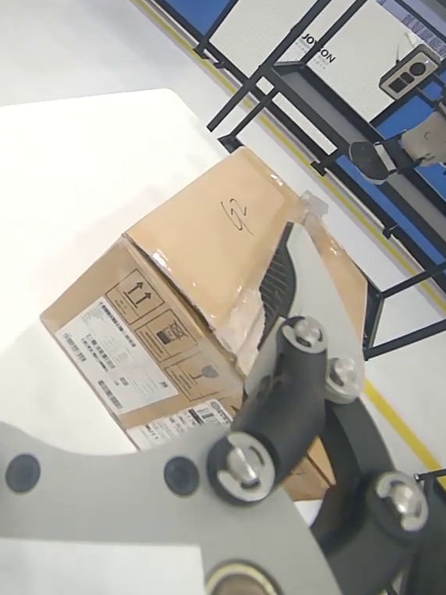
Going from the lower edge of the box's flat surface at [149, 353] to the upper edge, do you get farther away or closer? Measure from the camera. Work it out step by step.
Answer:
Normal (right, down, forward): x=-0.36, y=0.49, z=-0.80
Result: closer
